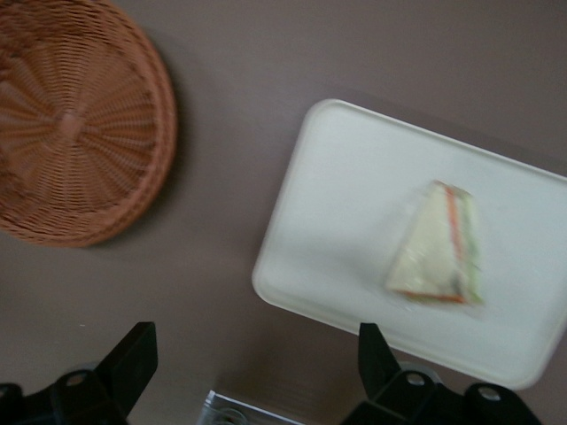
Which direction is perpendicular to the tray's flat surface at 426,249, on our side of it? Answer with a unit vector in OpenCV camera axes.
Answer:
(-0.10, 0.12, -0.99)
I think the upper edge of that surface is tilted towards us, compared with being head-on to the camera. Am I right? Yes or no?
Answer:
Yes.
